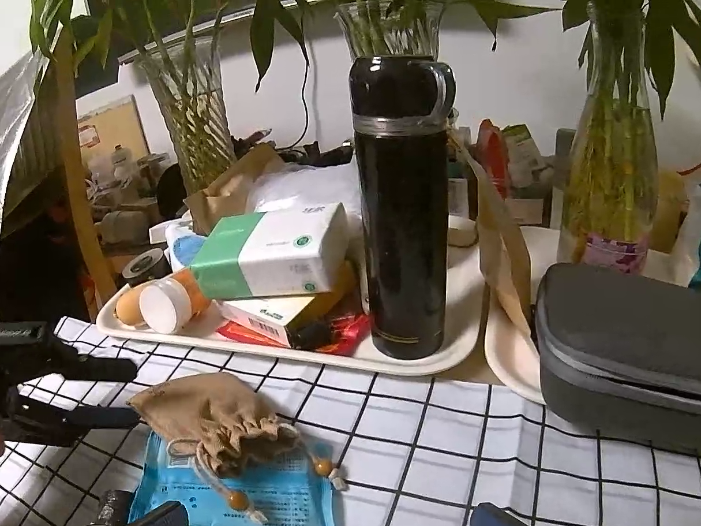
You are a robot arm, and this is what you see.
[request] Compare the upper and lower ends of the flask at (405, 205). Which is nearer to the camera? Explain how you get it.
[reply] Ends: upper (393, 55); lower (409, 359)
Axis, lower to upper (right, down, forward): x=-0.10, y=-0.87, z=-0.49
Result: upper
